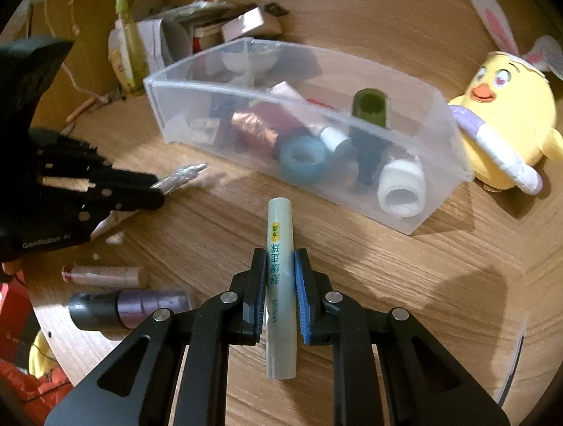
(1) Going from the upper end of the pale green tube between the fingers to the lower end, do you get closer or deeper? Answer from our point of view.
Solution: closer
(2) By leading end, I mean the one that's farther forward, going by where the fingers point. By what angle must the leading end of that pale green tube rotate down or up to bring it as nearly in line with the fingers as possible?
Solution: turn it 43° down
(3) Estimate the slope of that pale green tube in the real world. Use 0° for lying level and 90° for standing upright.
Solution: 5°
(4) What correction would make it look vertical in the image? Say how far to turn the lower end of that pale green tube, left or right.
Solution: 0°
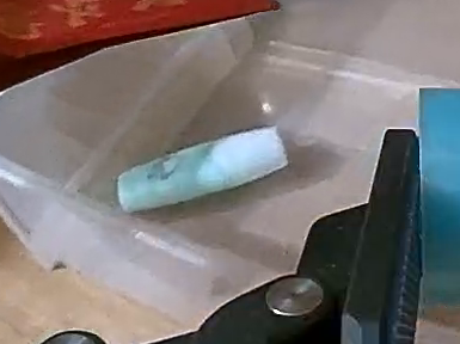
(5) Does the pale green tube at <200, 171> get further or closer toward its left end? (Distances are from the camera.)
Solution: further
